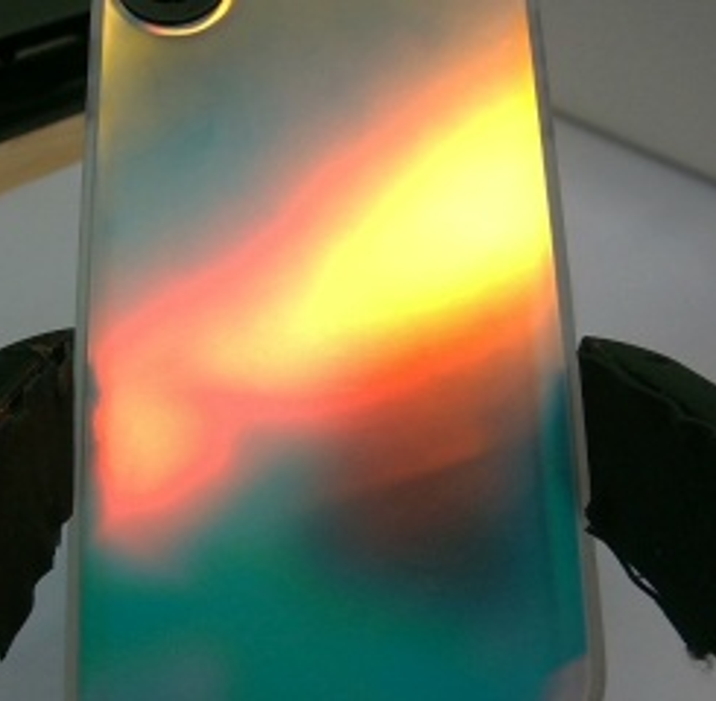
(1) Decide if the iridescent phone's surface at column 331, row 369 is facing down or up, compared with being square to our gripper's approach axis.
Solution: Up.
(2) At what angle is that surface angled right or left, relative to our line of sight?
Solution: Right by 6°.
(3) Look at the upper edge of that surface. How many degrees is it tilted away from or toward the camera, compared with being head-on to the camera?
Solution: Away by 4°.
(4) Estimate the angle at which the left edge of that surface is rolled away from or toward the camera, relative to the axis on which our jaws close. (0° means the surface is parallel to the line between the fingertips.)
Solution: 0°.
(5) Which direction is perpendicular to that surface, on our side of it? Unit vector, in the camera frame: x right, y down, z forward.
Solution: [0.14, -0.09, -0.99]
